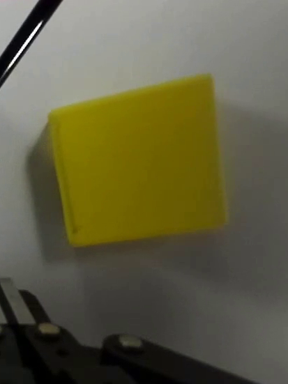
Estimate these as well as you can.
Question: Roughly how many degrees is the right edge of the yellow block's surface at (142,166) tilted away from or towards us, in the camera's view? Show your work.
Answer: Normal (right, down, forward): x=0.10, y=0.18, z=-0.98
Result: 6 degrees away from us

